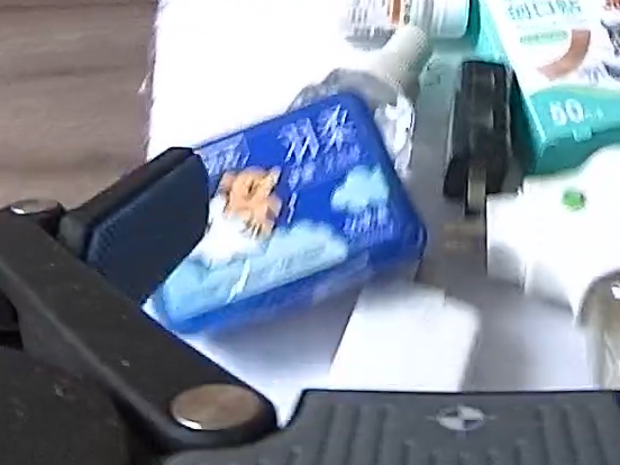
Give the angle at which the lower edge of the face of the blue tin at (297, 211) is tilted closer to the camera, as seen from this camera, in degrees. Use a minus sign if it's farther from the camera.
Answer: 12
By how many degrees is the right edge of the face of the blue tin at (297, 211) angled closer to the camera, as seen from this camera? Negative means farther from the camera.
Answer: 10
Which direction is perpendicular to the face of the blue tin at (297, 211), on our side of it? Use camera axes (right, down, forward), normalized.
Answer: [-0.16, -0.17, -0.97]
